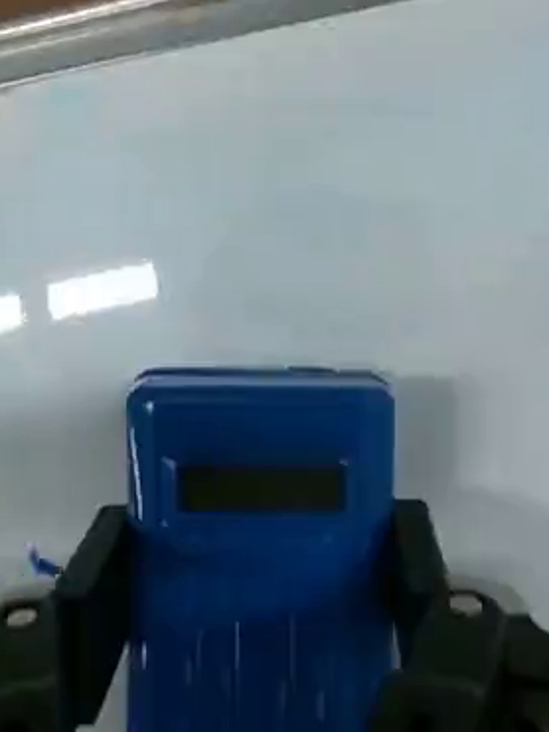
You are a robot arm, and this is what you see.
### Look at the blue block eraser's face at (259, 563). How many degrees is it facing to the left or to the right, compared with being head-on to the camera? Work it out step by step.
Normal (right, down, forward): x=-0.02, y=0.10, z=-0.99
Result: 2 degrees to the left

